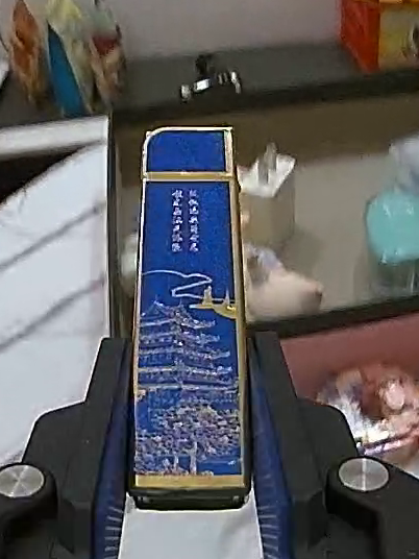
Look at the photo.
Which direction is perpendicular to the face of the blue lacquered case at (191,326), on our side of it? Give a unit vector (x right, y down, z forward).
(0.01, -0.51, -0.86)
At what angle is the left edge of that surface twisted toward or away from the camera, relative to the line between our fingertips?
2 deg away from the camera
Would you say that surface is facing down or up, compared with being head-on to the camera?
Up
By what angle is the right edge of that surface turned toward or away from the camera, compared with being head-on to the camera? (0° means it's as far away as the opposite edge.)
1 deg toward the camera
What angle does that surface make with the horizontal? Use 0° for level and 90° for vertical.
18 deg
